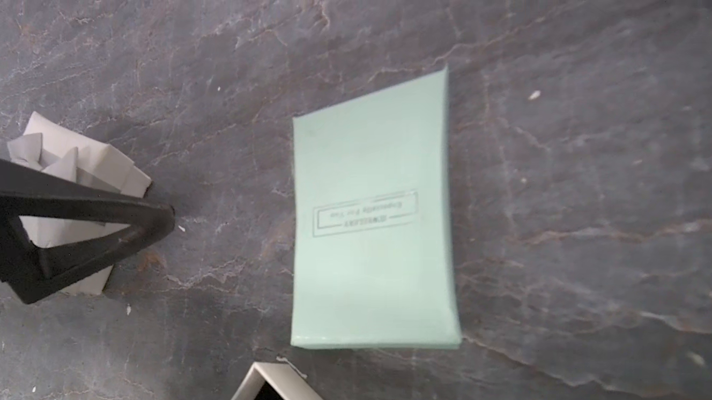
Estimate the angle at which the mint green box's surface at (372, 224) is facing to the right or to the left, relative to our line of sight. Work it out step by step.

Normal (right, down, forward): x=-0.24, y=-0.39, z=-0.89
Result: 12 degrees to the left

